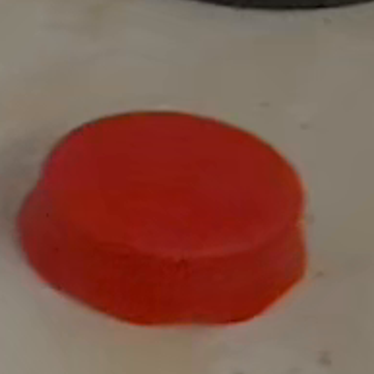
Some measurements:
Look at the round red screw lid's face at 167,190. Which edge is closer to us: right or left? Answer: left
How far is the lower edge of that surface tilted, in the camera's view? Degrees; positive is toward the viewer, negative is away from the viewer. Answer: 43
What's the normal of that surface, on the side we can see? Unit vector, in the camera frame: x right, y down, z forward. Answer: x=0.16, y=-0.68, z=-0.72
